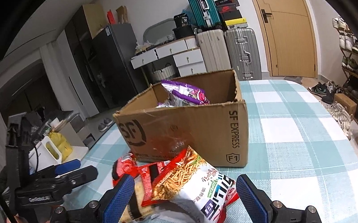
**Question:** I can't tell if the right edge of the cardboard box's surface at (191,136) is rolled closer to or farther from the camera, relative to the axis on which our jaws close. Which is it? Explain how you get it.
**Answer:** Normal (right, down, forward): x=-0.33, y=0.49, z=-0.81
Line between the fingertips: x=1.00, y=0.00, z=-0.04
Result: closer to the camera

